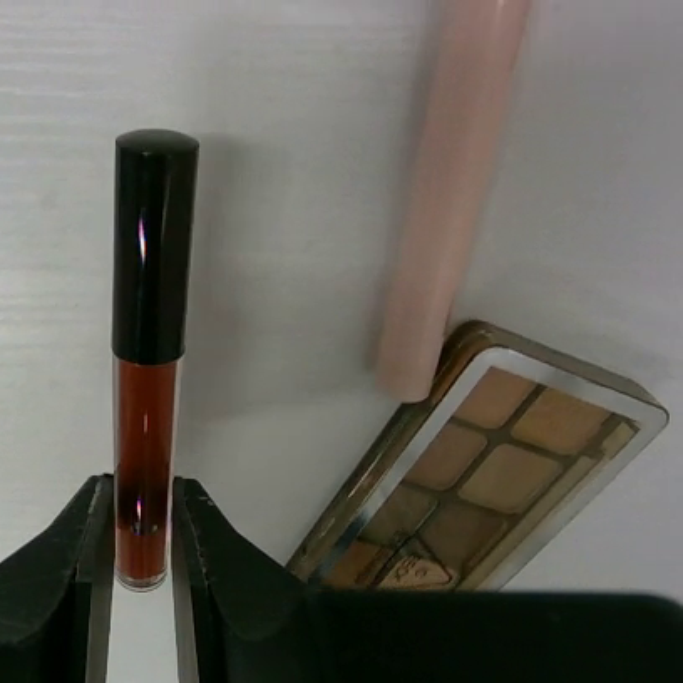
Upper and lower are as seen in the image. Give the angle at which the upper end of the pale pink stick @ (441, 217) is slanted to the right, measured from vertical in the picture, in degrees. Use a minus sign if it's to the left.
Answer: 14
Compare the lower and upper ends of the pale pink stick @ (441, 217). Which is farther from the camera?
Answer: Lower
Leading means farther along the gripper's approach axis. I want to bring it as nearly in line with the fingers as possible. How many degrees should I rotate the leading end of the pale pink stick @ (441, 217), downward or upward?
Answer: Turn it 73 deg down
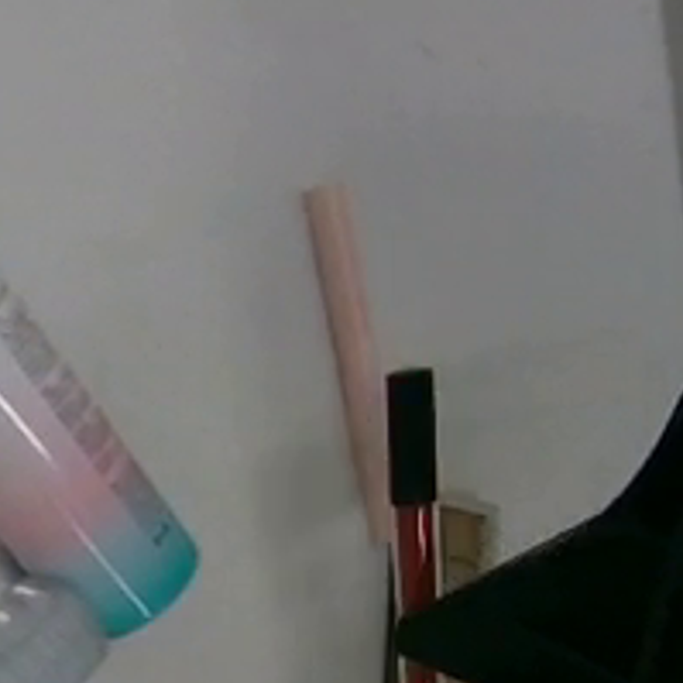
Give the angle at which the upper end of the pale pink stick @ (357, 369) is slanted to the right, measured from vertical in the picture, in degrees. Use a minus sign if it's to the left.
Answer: -9
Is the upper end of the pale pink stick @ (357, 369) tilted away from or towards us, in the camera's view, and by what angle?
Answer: 2 deg towards
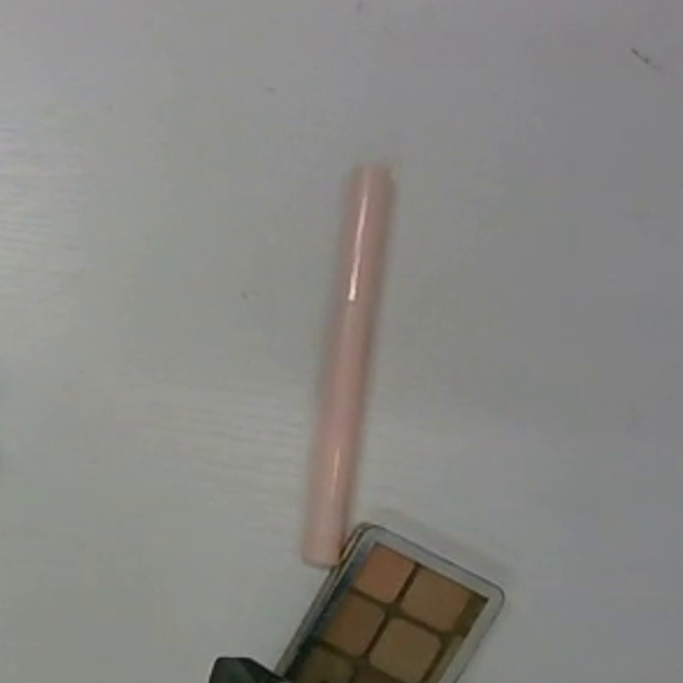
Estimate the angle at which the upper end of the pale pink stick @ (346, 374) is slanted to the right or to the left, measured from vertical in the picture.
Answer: 8 deg right
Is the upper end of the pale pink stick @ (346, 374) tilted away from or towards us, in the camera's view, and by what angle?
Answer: 6 deg away
